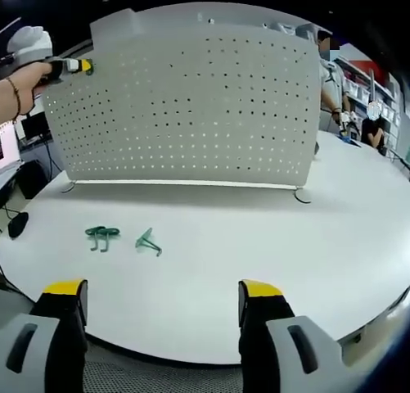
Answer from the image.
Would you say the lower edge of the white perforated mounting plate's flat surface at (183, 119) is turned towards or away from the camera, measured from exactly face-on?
away

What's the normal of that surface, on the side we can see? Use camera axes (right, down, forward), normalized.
x=-0.07, y=0.60, z=-0.80

